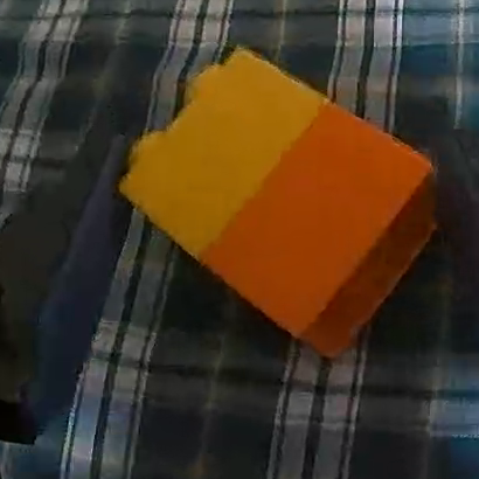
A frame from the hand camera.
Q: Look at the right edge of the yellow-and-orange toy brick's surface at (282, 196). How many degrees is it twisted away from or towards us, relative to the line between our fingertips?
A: 10° towards us
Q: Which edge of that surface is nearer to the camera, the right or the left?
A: The right edge
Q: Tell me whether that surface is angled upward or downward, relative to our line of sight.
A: Upward
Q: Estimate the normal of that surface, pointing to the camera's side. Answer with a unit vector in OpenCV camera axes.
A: [-0.23, -0.23, -0.95]
